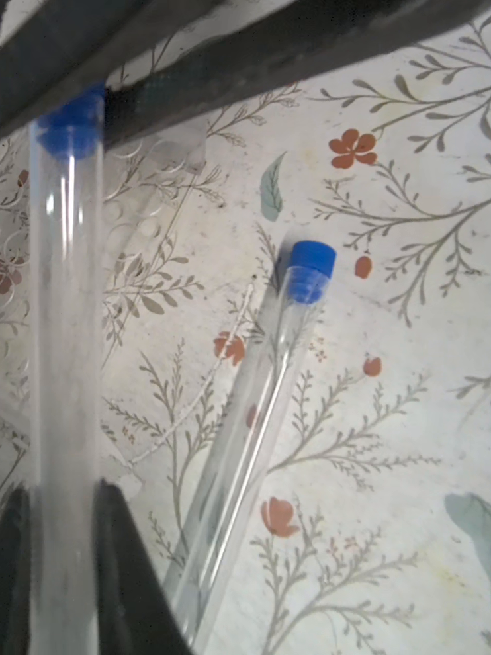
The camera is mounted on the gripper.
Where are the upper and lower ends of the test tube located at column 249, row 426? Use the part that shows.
column 316, row 241 and column 173, row 633
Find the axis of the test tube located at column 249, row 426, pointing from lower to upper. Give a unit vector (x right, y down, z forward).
(0.36, -0.90, 0.24)
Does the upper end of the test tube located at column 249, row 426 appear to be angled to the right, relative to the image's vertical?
yes
